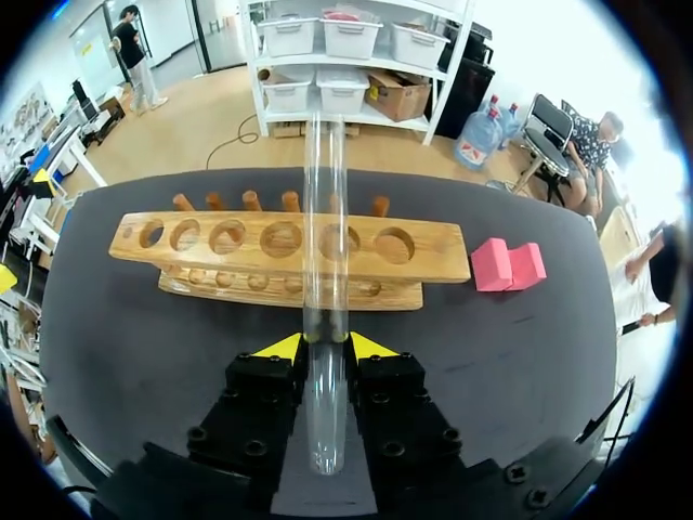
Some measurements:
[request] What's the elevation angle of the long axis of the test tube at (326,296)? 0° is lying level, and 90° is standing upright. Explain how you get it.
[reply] Ends: upper (325,114); lower (330,475)
Axis, lower to upper (right, down, forward): [-0.02, -1.00, 0.06]
Up: [0.10, -0.39, -0.92]
Result: 19 degrees
